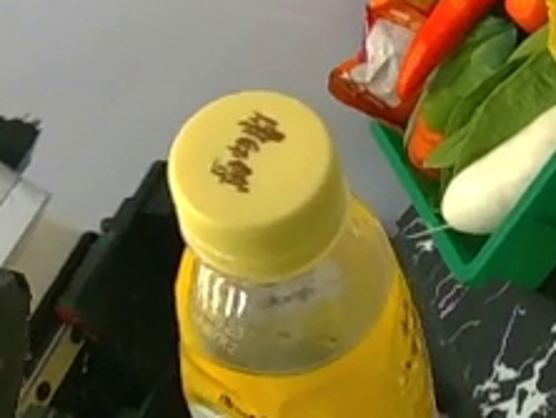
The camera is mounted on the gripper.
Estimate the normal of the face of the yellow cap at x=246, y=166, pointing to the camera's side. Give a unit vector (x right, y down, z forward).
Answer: [-0.03, -0.36, -0.93]
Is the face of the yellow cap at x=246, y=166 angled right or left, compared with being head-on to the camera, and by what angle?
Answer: 4 degrees left.
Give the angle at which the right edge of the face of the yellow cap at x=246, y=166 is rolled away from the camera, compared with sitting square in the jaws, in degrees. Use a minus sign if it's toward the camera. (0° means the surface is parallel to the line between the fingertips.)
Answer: 1
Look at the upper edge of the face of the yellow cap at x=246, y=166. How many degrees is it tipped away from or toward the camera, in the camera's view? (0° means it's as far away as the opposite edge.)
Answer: 23 degrees away.
